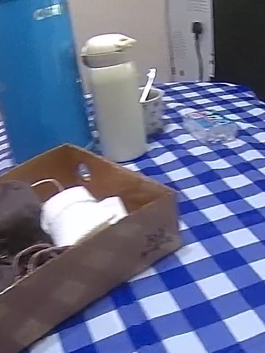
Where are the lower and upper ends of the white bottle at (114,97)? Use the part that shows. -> (128,160) and (101,35)
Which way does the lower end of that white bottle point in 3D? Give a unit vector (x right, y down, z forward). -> x=0.21, y=0.87, z=0.44
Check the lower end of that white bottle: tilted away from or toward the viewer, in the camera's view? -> Away from the viewer.
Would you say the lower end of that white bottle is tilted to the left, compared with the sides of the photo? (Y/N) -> N
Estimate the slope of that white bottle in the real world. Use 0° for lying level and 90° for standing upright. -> 86 degrees.
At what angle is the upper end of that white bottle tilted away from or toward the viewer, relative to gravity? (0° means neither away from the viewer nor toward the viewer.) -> 0 degrees.
